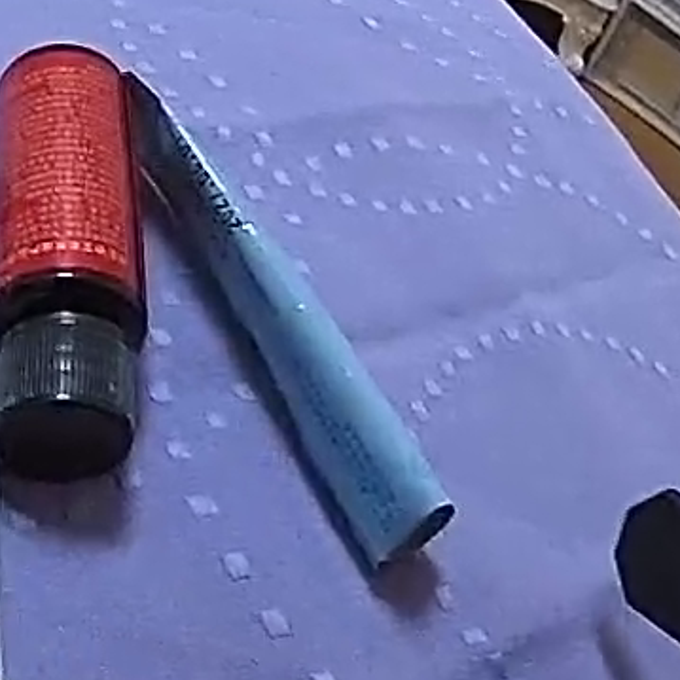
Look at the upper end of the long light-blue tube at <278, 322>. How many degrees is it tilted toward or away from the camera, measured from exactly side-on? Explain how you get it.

Ends: upper <120, 101>; lower <419, 551>
Axis, lower to upper (right, down, forward): (-0.56, -0.77, 0.31)
Result: Away by 22 deg.

